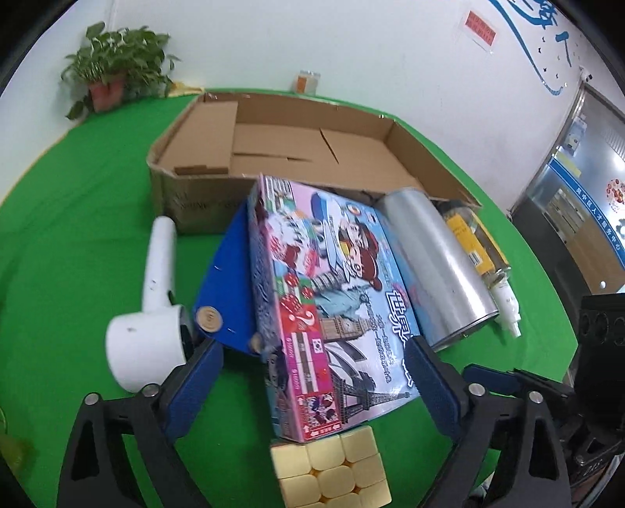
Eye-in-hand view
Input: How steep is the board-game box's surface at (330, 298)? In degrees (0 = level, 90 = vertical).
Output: 17°.
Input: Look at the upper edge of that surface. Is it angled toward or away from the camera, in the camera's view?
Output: Away from the camera.
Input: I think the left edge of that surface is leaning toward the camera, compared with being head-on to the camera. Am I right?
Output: Yes.
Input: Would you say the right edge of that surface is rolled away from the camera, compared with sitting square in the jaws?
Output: Yes.
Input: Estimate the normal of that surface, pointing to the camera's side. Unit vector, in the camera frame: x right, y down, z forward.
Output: (0.48, -0.50, -0.72)
